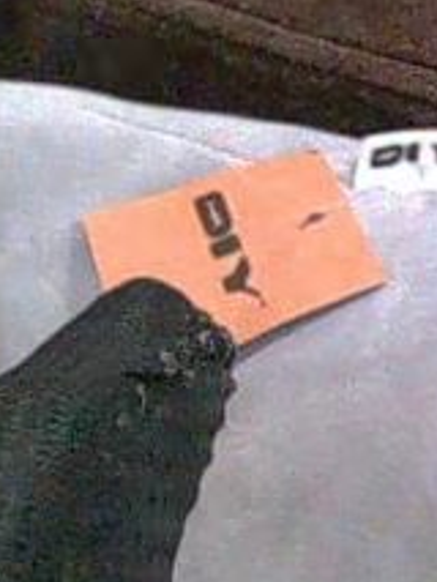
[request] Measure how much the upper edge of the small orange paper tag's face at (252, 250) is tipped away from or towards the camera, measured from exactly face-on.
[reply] away by 39°
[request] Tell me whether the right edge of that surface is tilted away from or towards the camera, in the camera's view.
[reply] towards
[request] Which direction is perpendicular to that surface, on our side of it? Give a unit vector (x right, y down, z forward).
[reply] [-0.27, -0.58, -0.77]
